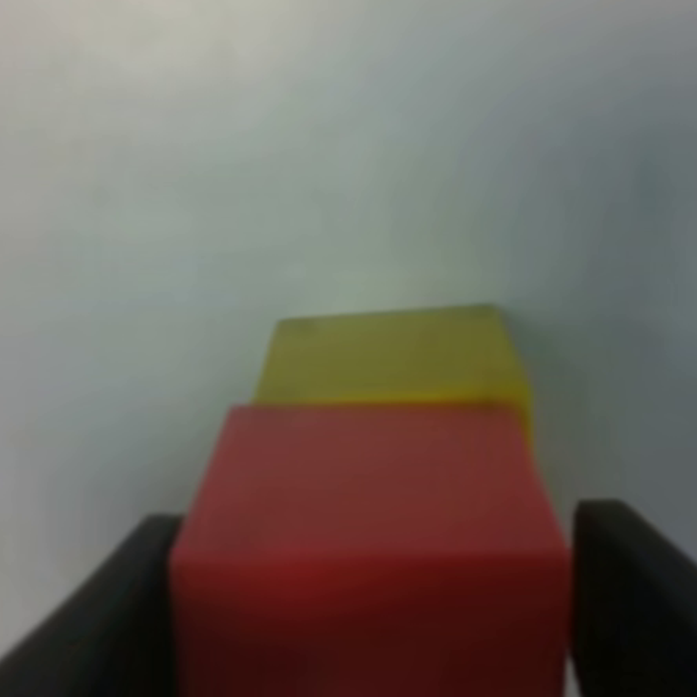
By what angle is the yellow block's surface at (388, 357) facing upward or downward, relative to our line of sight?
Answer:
65 deg up
